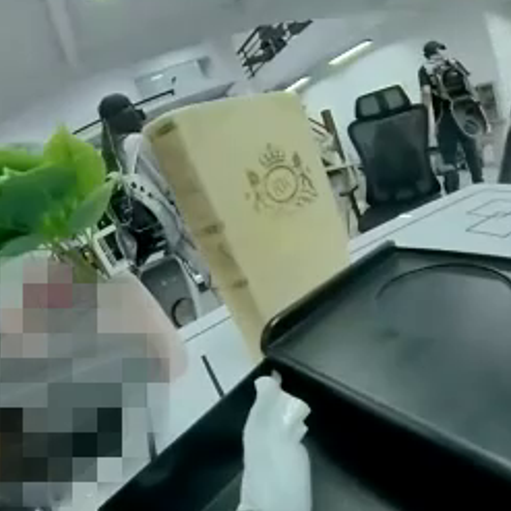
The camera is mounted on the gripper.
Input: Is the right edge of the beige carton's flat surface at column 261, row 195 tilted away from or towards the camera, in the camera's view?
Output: Away
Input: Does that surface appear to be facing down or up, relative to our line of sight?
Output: Up
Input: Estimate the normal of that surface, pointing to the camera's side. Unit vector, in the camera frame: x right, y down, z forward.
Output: (0.65, -0.10, -0.75)
